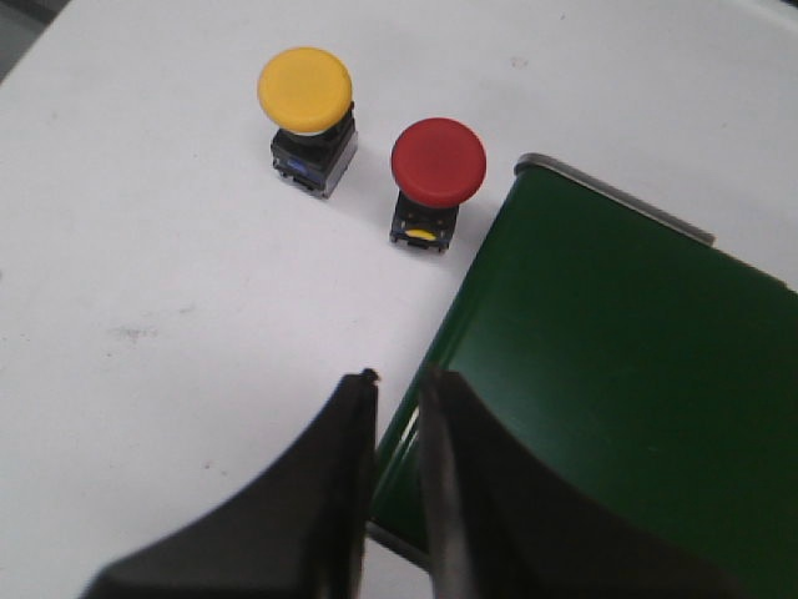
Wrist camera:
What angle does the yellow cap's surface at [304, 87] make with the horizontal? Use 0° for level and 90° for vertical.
1°
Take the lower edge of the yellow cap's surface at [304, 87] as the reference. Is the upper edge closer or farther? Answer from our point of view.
Farther
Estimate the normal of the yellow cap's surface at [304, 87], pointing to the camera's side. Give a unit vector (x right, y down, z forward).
(0.06, -0.23, -0.97)
